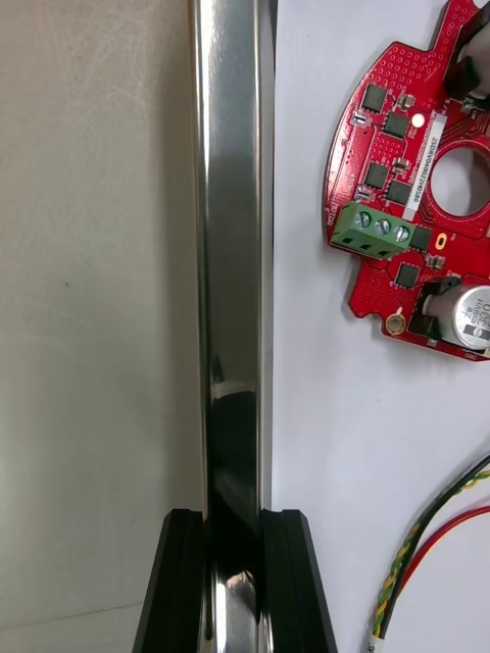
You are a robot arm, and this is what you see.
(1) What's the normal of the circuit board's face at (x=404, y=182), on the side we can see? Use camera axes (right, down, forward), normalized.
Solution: (0.14, 0.18, -0.97)
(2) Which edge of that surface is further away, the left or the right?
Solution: right
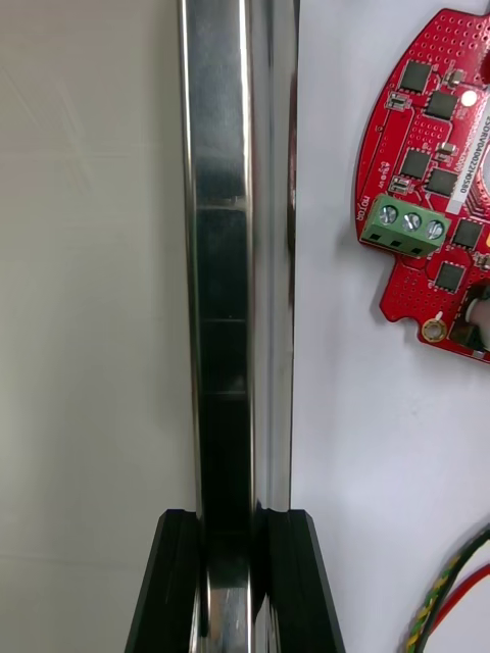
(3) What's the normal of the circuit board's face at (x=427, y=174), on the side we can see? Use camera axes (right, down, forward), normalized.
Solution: (-0.04, 0.21, -0.98)
